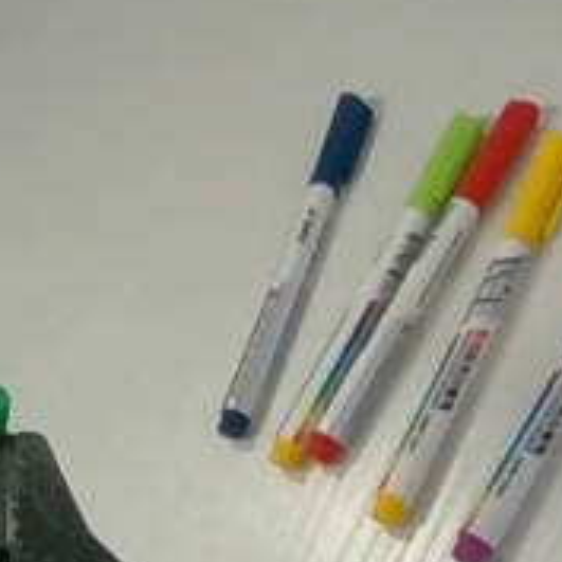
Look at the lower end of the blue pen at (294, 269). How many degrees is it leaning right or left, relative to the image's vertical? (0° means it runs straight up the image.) left by 21°
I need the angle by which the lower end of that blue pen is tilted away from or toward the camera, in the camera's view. toward the camera by 24°
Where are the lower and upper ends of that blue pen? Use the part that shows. (228, 437) and (360, 98)
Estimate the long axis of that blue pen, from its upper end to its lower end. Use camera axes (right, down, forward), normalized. [-0.33, 0.86, -0.40]
